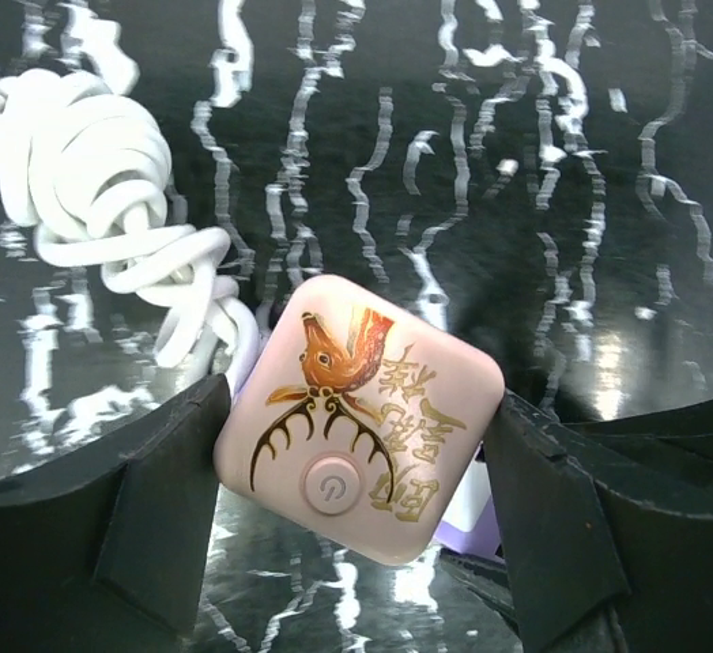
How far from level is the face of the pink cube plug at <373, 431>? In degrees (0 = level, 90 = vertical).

2°

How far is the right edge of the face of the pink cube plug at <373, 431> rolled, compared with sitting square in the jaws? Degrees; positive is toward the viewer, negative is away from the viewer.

-4

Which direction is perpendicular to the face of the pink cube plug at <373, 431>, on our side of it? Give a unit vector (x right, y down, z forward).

[0.06, 0.04, -1.00]

